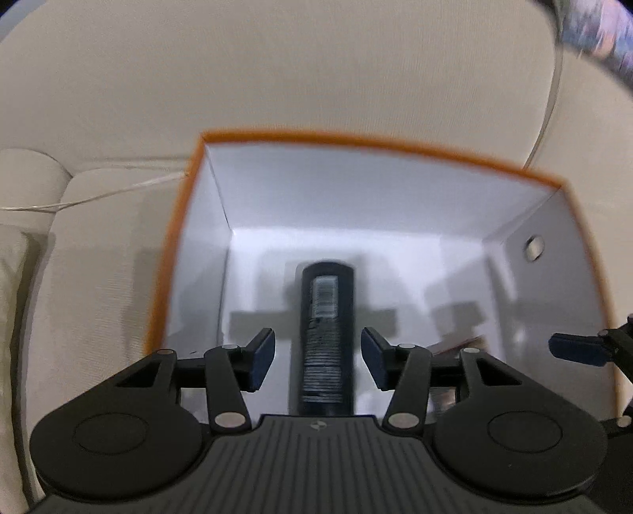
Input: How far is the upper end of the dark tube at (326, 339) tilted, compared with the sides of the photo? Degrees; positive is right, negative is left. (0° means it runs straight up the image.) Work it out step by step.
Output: Ends: upper (327, 261); lower (324, 417)
Result: 1
